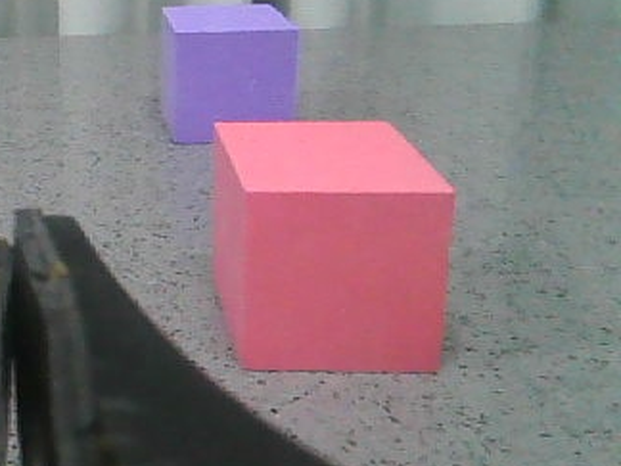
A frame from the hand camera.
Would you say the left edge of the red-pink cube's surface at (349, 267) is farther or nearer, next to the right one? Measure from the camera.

nearer

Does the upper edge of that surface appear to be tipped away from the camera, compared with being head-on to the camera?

nope

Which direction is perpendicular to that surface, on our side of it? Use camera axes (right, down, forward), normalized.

(0.20, 0.45, -0.87)

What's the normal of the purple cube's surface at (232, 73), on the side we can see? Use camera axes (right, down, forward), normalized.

(0.27, 0.46, -0.85)

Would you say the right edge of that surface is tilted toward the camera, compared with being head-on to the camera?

nope

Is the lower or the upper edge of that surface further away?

the lower edge

